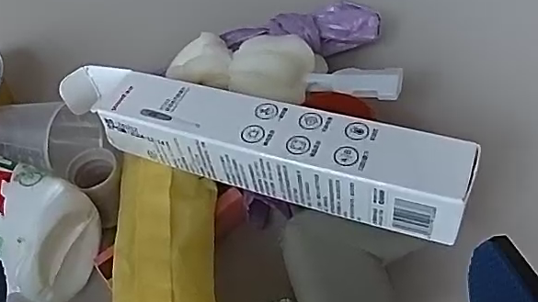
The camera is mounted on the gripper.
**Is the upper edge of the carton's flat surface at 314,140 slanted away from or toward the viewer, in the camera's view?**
away

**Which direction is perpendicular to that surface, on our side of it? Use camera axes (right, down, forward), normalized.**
x=-0.12, y=-0.65, z=-0.75

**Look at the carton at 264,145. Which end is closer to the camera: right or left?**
right

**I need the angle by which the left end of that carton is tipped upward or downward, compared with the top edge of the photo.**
up by 15 deg

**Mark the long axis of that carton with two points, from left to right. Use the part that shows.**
60,89 and 469,198

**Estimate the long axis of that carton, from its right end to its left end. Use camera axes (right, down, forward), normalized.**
x=-0.91, y=-0.24, z=0.35

